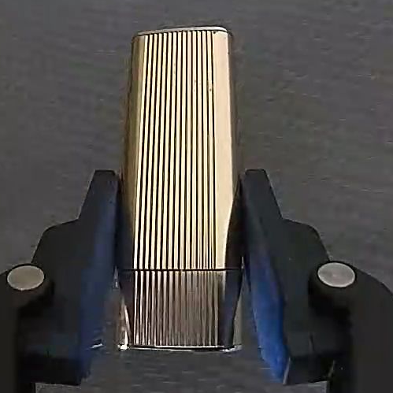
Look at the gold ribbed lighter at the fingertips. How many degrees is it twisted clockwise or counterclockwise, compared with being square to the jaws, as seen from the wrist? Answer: clockwise by 2°
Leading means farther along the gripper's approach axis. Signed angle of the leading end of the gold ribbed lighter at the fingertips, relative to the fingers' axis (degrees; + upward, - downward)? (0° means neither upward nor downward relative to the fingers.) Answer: 52
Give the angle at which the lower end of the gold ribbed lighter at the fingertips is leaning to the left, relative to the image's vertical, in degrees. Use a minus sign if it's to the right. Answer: 2
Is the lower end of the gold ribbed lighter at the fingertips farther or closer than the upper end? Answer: closer
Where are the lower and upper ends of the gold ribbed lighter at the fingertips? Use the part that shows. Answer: (176, 350) and (185, 26)
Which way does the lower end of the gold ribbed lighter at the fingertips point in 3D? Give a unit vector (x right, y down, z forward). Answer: [-0.02, 0.99, -0.13]
